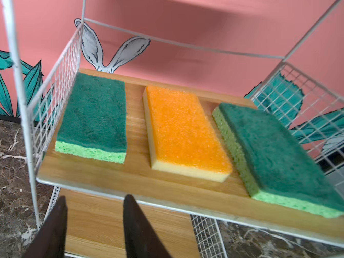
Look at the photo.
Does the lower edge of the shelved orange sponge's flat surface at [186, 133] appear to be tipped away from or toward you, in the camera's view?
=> toward
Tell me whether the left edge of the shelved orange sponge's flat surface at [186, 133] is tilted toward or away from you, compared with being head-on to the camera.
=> toward
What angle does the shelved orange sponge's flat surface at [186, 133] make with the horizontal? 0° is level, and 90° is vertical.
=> 3 degrees
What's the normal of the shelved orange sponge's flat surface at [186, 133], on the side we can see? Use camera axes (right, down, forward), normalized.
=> x=0.37, y=-0.67, z=-0.65
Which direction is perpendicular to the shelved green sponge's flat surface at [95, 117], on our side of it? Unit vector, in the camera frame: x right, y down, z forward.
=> x=0.39, y=-0.66, z=-0.64
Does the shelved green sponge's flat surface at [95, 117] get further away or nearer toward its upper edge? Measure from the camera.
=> further away
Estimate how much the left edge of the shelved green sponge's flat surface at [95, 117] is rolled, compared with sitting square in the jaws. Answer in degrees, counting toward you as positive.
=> 6
